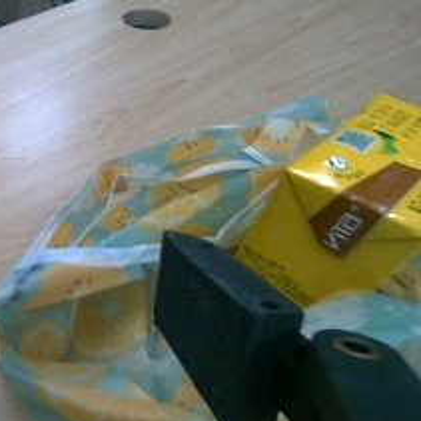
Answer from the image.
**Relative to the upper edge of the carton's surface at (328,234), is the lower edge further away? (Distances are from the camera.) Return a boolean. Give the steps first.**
Normal (right, down, forward): [-0.57, 0.38, -0.73]
Result: true

